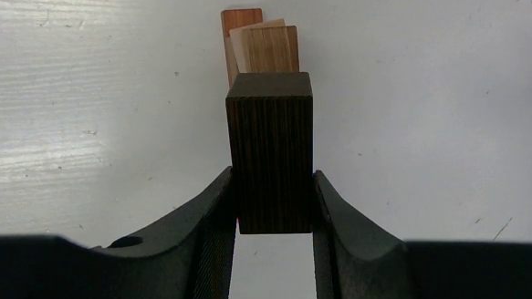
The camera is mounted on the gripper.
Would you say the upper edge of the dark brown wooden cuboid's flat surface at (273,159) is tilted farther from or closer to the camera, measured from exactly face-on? closer
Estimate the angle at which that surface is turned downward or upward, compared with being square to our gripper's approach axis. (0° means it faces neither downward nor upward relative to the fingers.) 26 degrees up
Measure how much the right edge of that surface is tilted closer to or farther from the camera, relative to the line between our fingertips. 4 degrees farther
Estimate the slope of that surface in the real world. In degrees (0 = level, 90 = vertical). 18 degrees
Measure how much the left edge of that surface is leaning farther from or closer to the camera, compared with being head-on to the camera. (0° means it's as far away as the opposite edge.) 1 degree closer
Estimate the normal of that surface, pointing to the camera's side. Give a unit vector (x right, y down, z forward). x=0.00, y=0.45, z=-0.89
